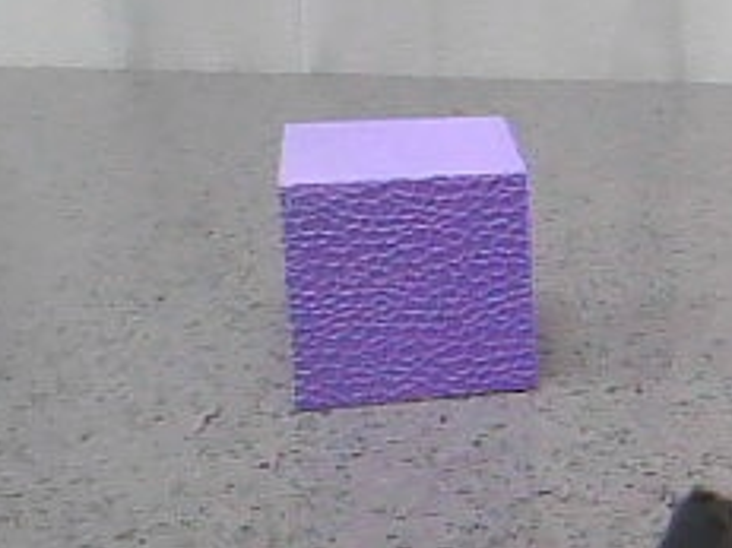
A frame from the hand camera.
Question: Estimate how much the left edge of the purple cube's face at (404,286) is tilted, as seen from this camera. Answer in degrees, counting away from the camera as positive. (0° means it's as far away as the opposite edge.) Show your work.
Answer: Normal (right, down, forward): x=0.05, y=0.33, z=-0.94
Result: -4

